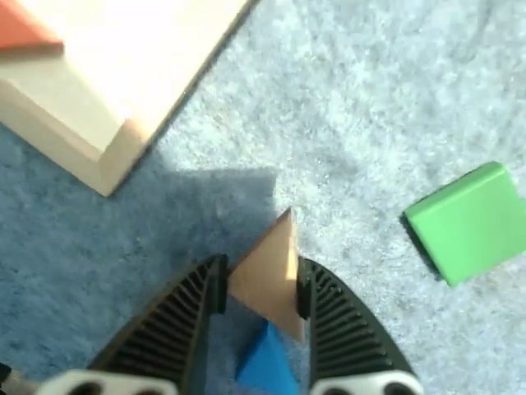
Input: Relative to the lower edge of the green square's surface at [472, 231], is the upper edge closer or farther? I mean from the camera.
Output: closer
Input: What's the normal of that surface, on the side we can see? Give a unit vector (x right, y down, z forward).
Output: [-0.01, 0.38, -0.93]
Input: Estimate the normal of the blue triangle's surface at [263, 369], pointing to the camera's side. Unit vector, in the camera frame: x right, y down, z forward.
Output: [-0.03, 0.39, -0.92]
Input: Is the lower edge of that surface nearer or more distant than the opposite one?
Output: more distant
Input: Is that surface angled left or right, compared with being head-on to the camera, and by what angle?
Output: left by 2 degrees
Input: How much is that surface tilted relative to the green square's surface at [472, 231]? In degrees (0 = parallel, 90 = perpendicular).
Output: 1 degree
